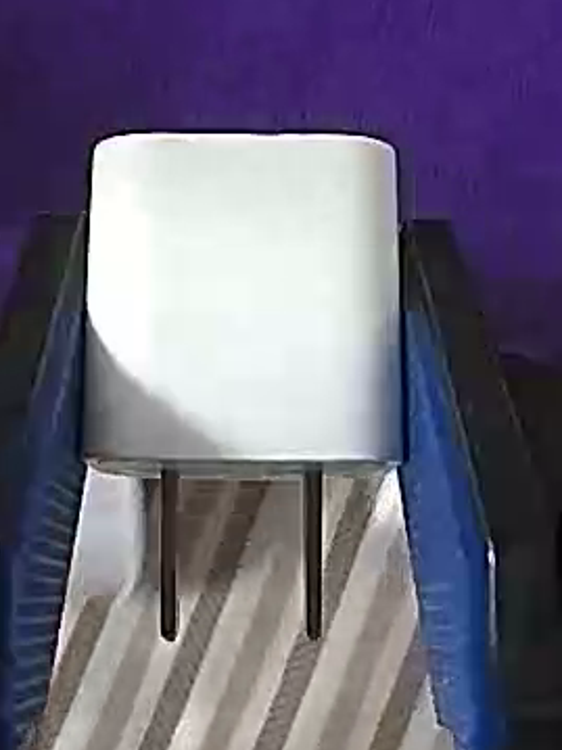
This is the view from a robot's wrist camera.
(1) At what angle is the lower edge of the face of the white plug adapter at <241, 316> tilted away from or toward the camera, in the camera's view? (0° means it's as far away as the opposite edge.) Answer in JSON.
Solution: {"direction": "away", "degrees": 1}
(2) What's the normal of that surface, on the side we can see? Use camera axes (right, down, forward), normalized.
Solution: [0.01, 0.06, -1.00]
